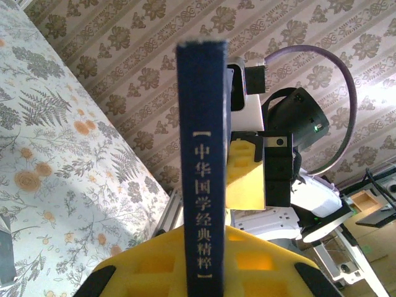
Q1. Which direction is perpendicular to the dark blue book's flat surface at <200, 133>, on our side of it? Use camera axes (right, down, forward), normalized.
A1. (-0.05, 0.25, -0.97)

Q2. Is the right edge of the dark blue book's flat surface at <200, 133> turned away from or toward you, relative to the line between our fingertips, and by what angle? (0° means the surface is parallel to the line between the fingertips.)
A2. 2° toward

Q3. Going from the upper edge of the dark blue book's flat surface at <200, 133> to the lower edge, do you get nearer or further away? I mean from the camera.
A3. further away

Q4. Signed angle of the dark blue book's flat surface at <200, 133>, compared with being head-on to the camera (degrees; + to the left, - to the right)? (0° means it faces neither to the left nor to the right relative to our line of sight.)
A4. 3

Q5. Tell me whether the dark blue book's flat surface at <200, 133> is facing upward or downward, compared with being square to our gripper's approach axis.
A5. up

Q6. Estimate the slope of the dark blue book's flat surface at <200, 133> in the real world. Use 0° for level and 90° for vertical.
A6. 86°

